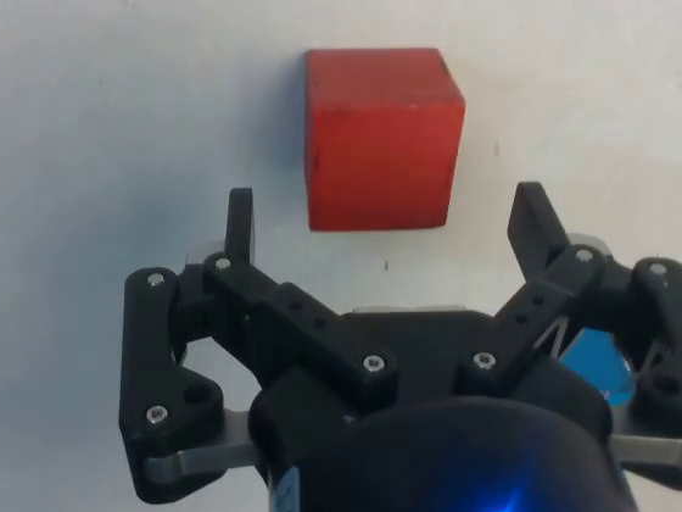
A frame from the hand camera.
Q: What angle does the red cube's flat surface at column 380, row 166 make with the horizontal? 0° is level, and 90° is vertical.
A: 2 degrees.
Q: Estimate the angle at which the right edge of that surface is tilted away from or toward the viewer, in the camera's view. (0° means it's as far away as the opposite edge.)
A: 7 degrees away from the viewer.
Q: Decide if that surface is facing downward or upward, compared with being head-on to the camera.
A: Downward.
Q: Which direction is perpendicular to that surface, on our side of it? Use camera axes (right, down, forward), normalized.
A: (0.06, 0.59, -0.81)
